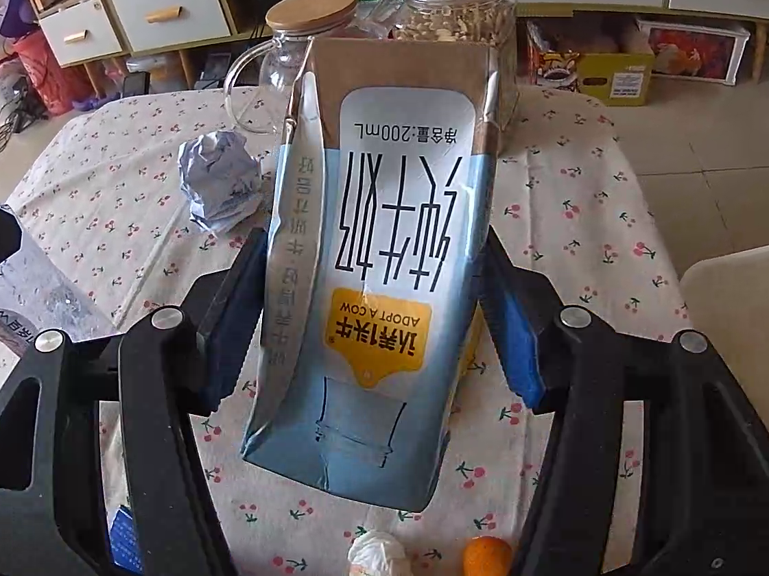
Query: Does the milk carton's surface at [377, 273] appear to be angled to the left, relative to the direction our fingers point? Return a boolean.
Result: true
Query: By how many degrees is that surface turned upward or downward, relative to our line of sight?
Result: down by 4 degrees
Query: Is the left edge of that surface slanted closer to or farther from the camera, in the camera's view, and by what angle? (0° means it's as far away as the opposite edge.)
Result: farther by 12 degrees
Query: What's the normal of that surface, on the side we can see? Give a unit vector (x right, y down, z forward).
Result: [-0.20, 0.10, -0.97]
